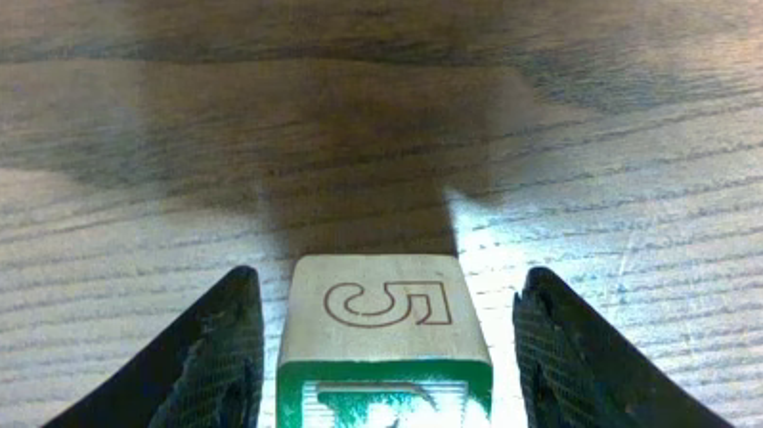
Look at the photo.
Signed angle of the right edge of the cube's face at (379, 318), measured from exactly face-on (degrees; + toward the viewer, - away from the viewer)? 0
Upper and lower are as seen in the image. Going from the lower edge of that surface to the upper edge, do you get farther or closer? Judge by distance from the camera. farther
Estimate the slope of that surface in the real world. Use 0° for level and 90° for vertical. 87 degrees
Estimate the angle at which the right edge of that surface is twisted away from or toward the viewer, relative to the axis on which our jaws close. 0 degrees
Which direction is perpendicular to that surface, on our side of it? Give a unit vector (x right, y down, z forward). x=0.00, y=-0.90, z=-0.44
